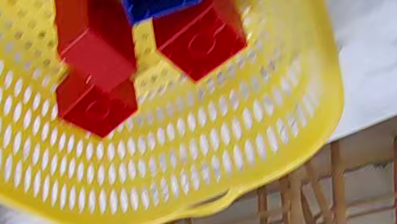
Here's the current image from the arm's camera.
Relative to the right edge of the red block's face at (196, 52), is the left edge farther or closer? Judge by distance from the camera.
Closer.
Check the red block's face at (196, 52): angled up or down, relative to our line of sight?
Down.
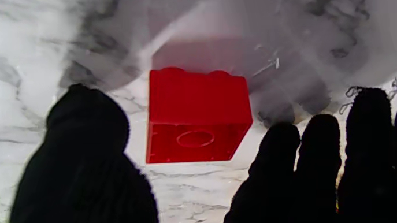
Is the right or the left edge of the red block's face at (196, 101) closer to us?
Left.
